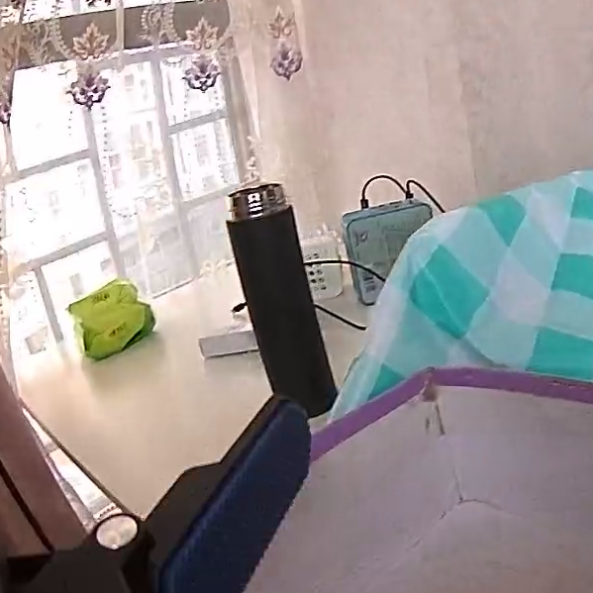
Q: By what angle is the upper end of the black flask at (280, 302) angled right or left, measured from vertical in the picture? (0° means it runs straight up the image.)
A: left by 13°
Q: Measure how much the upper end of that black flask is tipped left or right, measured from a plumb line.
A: right by 4°
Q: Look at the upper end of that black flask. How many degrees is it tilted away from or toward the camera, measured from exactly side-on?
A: toward by 17°
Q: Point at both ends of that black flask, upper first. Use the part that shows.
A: (256, 184) and (311, 418)
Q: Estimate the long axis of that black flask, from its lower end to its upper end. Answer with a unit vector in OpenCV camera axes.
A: (-0.21, -0.94, -0.27)
